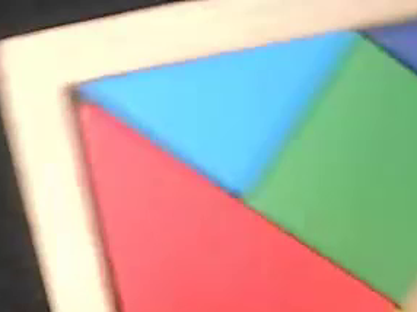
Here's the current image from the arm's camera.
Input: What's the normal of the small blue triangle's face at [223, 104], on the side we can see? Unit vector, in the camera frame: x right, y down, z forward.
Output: (0.08, -0.16, -0.98)
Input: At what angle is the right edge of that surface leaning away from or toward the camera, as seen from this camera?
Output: 6° away from the camera
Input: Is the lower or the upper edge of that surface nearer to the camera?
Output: the lower edge
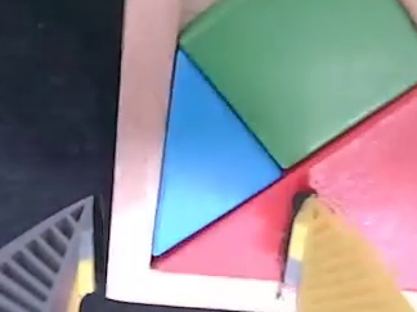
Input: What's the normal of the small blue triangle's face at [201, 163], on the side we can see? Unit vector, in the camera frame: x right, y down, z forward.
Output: (0.07, 0.46, -0.88)
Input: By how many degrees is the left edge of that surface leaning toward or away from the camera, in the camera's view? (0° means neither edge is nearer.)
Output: 4° toward the camera
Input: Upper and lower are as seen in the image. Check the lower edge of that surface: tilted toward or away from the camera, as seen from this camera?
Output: away from the camera
